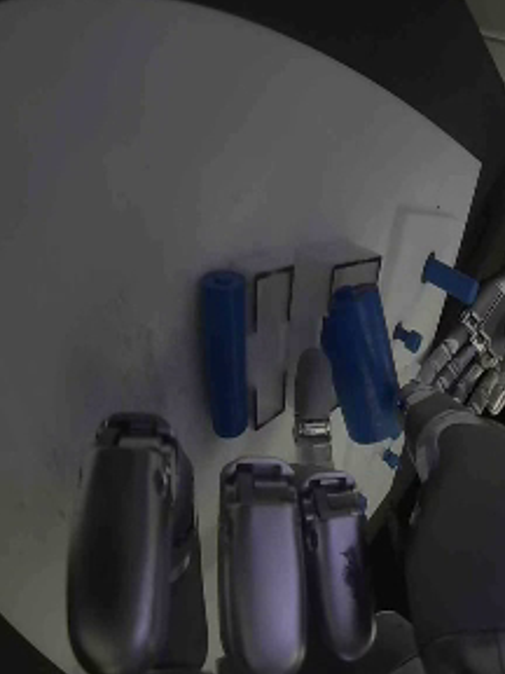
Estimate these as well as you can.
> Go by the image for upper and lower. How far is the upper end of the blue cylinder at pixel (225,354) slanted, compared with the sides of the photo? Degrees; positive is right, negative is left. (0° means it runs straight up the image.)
-4
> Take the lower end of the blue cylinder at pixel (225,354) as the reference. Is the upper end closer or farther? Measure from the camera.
Closer
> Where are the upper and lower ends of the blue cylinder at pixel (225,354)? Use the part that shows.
(221,270) and (233,437)
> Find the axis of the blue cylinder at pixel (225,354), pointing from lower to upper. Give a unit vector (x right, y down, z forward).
[-0.03, -0.88, -0.47]
